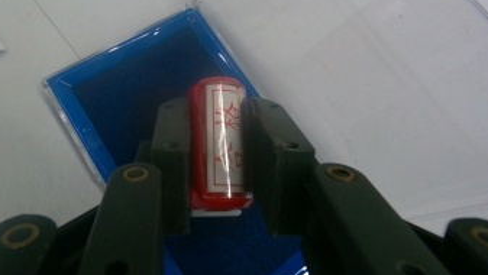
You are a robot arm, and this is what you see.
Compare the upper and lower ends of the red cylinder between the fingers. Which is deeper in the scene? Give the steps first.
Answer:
Ends: lower [217, 210]; upper [213, 77]
Axis, upper to lower (right, down, forward): [0.05, 0.97, -0.23]
Result: Upper.
